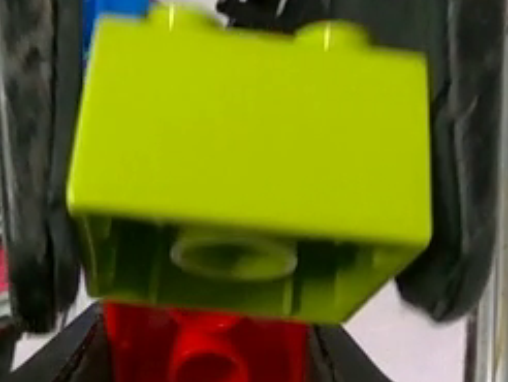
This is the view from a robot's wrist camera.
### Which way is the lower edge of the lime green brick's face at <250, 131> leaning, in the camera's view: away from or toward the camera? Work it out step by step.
Normal (right, down, forward): x=0.17, y=-0.29, z=-0.94
Result: toward

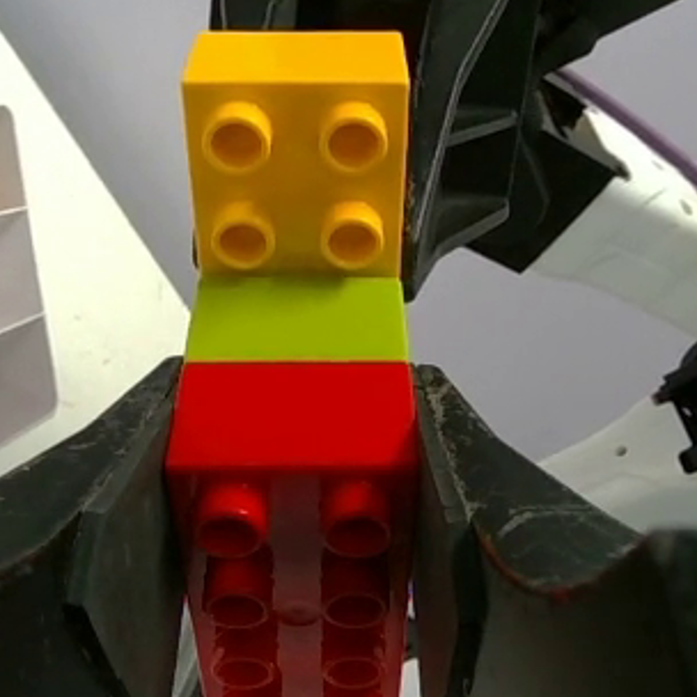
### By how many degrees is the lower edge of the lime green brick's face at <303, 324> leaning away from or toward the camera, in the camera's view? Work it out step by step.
Normal (right, down, forward): x=-0.02, y=-0.72, z=-0.69
Result: toward by 48°

